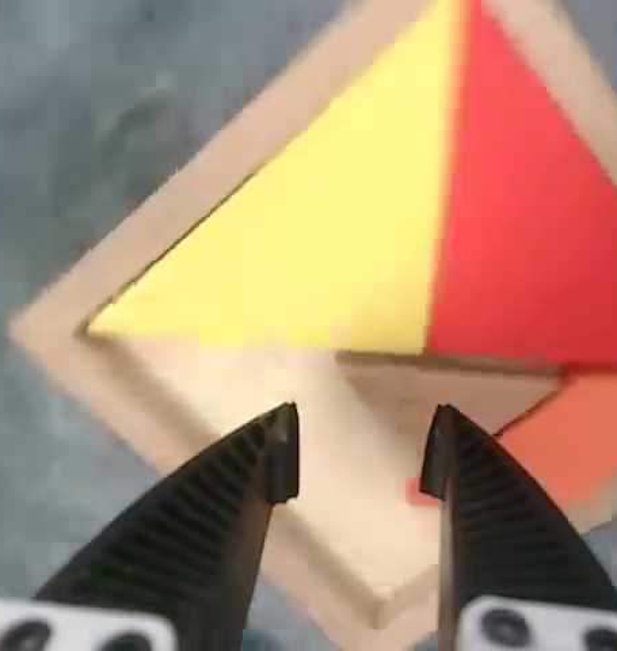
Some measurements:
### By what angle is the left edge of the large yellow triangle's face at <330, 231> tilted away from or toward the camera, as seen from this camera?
2 degrees toward.

